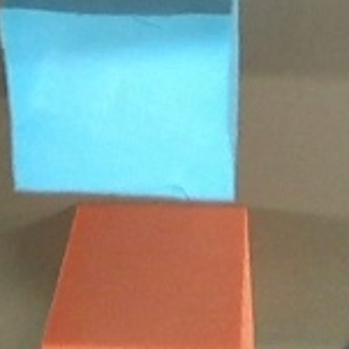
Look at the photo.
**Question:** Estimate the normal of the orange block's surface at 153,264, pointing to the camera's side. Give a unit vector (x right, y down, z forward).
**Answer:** x=-0.05, y=-0.74, z=-0.67

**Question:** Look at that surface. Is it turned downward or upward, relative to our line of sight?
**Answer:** Upward.

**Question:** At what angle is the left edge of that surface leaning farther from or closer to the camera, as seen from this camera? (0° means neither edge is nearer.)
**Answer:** Farther from the camera by 5°.

